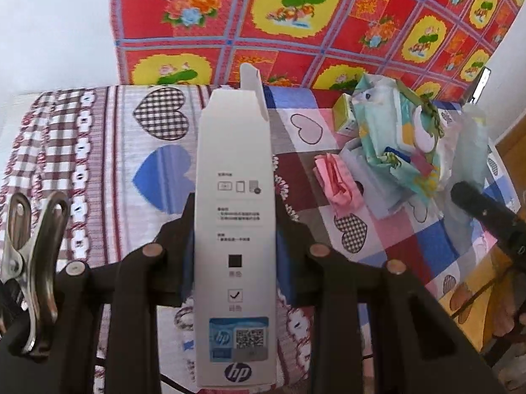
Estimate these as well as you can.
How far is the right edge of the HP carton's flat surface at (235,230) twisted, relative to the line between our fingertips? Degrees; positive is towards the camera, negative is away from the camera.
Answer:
-1
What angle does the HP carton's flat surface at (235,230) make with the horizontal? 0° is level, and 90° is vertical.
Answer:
14°.
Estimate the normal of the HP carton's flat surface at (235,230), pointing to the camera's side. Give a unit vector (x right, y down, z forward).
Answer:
[0.14, -0.22, -0.97]
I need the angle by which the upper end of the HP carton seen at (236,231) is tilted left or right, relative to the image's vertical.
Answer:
0°.
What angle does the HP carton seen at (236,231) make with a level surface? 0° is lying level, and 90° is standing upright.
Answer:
10°.
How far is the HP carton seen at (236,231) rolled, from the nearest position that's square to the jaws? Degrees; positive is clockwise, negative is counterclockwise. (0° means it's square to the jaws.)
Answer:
1
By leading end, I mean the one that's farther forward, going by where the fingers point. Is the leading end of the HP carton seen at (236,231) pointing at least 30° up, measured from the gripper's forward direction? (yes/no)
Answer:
Yes.
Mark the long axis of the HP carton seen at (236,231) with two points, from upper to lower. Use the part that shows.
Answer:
(236,68) and (234,389)
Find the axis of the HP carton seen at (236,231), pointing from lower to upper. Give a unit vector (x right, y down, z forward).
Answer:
[-0.03, -0.98, 0.22]
